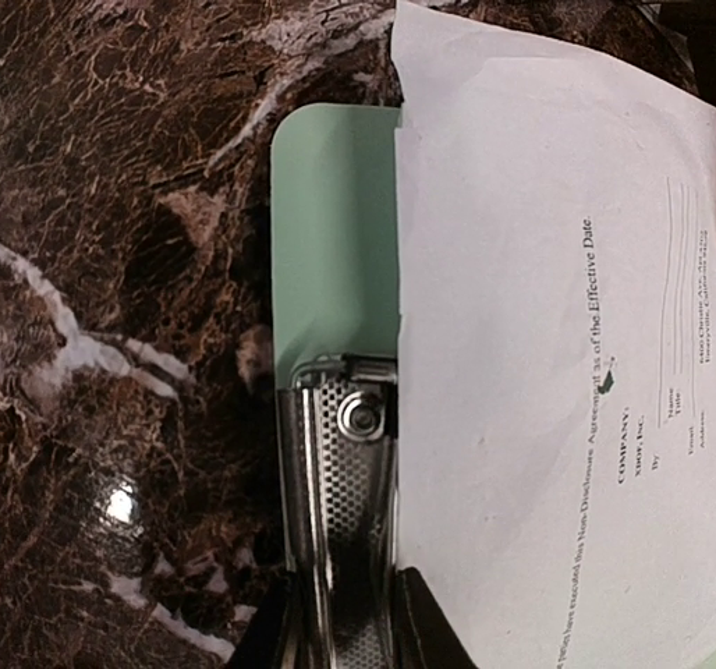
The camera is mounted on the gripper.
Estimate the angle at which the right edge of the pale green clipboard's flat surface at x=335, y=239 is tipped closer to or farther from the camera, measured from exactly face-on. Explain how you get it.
Normal (right, down, forward): [0.14, -0.04, -0.99]
Result: 6 degrees farther from the camera
